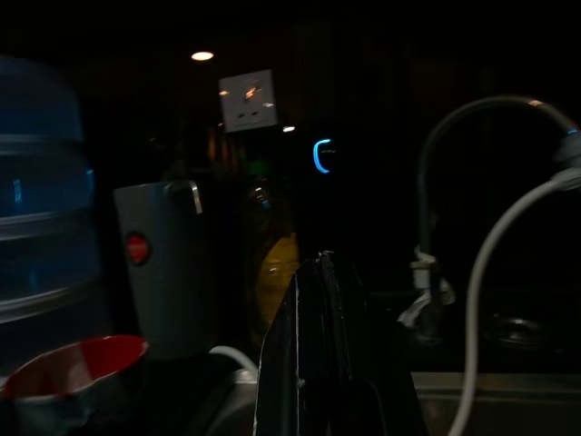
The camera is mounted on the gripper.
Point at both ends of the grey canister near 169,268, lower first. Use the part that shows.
183,358 and 154,182
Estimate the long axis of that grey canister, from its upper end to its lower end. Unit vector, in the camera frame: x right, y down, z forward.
(0.12, 0.98, 0.13)
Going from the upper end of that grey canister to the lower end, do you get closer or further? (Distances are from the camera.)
Further
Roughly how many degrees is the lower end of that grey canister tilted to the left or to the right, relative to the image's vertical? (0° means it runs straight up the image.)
9° right
